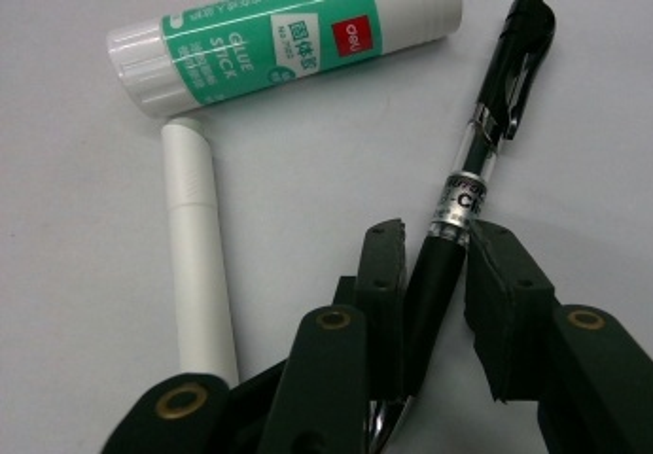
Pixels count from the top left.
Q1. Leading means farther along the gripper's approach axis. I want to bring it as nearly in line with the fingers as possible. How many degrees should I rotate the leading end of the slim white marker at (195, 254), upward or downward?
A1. turn it downward by 56°

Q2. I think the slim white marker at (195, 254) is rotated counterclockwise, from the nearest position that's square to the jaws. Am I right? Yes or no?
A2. yes

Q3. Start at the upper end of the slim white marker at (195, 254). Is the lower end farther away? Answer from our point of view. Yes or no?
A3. no

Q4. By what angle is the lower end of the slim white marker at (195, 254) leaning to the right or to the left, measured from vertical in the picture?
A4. to the right by 6°

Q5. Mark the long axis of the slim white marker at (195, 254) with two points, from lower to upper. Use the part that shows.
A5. (210, 392) and (181, 118)

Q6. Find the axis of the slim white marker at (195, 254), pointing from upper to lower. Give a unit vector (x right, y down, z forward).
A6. (0.18, 0.93, -0.31)

